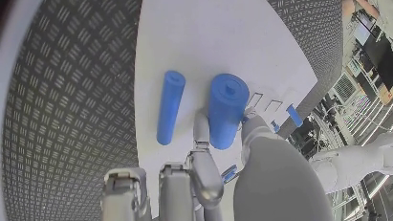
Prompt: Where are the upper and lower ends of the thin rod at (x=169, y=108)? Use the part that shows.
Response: (x=176, y=71) and (x=163, y=145)

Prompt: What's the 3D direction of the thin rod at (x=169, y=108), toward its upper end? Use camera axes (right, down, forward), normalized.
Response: [0.30, -0.77, -0.57]

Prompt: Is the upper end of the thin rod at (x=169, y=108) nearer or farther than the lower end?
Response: nearer

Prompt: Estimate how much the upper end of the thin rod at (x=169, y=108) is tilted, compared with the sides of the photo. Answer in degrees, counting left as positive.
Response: -10

